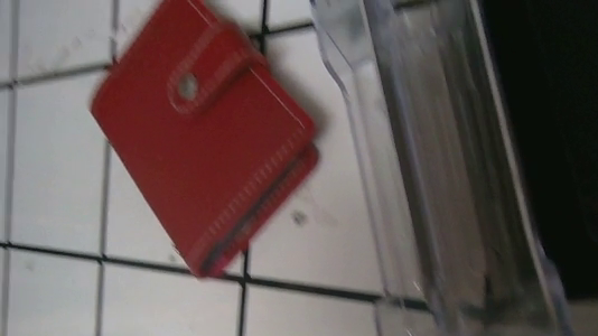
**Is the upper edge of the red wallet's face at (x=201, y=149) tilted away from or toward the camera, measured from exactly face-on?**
Away.

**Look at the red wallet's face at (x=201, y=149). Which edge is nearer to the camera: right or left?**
Right.

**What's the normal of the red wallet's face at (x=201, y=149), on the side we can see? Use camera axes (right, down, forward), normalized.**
x=-0.53, y=-0.21, z=-0.82

